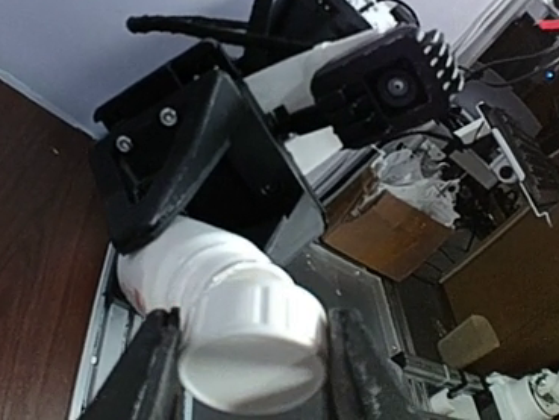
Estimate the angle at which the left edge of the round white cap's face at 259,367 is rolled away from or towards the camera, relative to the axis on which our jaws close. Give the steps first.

Normal (right, down, forward): (0.02, 0.57, -0.82)
Line between the fingertips: (1.00, 0.00, 0.05)
Result: away by 2 deg

